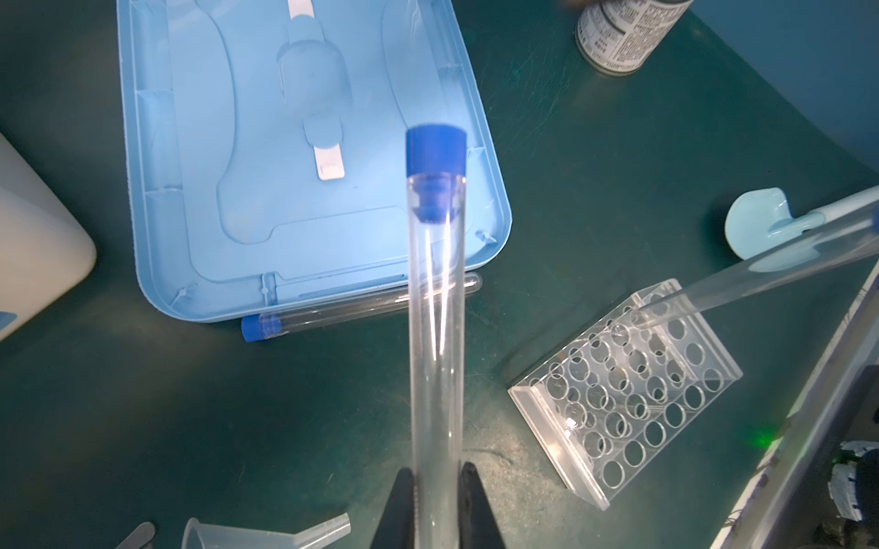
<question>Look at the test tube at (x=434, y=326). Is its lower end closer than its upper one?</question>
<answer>no</answer>
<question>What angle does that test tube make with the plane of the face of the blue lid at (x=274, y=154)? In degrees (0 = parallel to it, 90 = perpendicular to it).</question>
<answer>21 degrees</answer>
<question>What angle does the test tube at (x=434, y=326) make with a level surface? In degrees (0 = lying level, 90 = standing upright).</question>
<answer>20 degrees</answer>
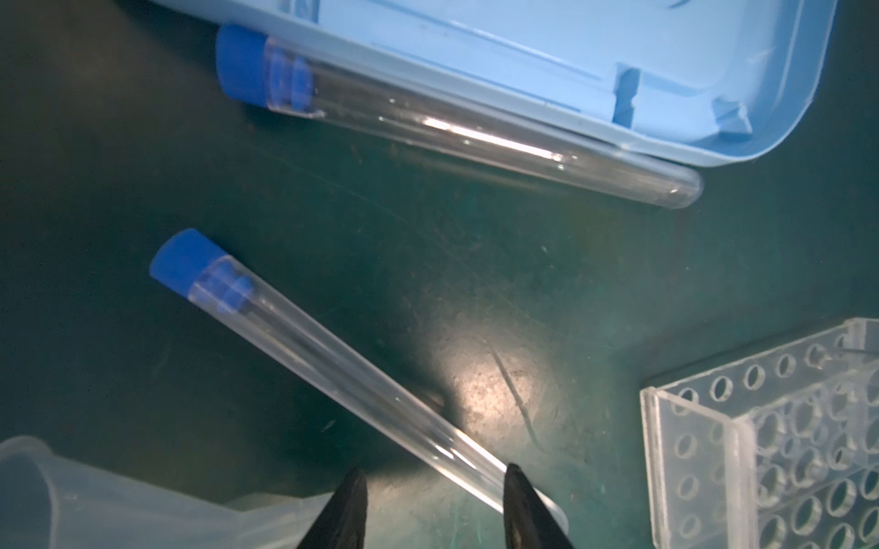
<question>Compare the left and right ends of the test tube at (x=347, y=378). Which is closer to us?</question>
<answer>the left end</answer>
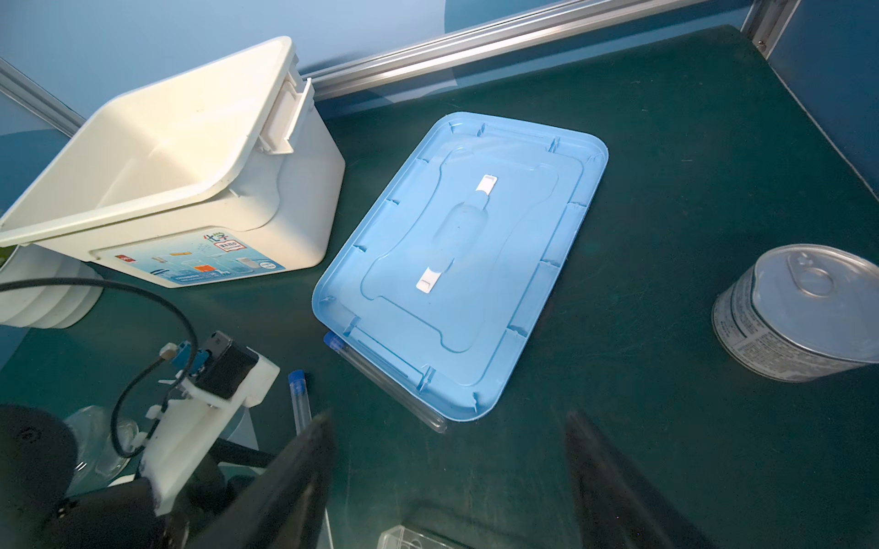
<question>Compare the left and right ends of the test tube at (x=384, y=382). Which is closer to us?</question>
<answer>the right end</answer>
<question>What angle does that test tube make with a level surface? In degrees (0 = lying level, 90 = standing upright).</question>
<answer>1 degree</answer>
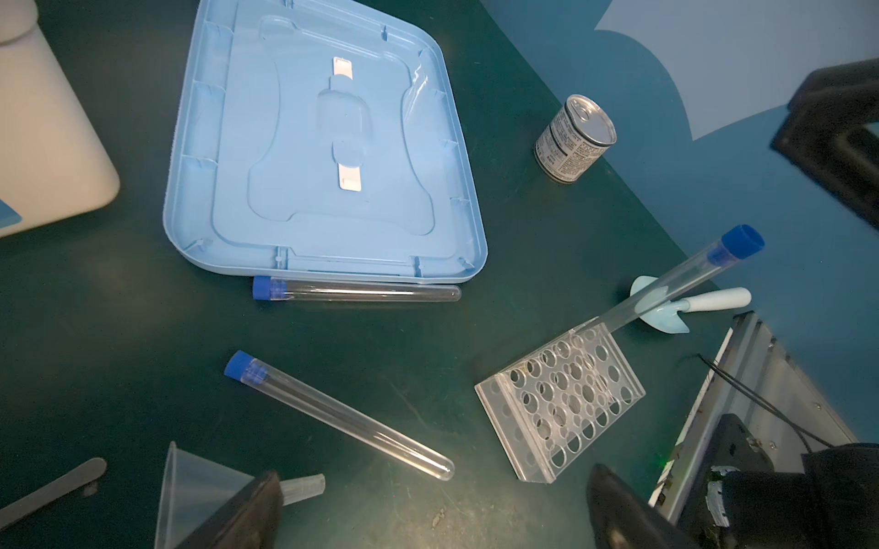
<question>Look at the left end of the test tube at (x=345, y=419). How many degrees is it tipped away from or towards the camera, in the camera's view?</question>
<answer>towards the camera by 5 degrees</answer>
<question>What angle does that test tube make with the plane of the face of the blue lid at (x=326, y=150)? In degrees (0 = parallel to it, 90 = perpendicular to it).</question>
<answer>0 degrees</answer>
